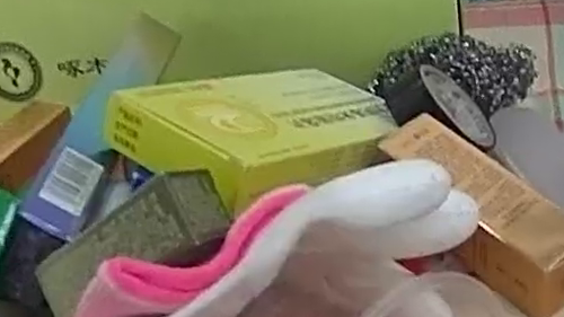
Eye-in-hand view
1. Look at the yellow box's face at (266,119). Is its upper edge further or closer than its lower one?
further
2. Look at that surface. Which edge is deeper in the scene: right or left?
the right edge
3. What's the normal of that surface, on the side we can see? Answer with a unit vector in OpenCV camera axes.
(0.24, -0.89, -0.38)
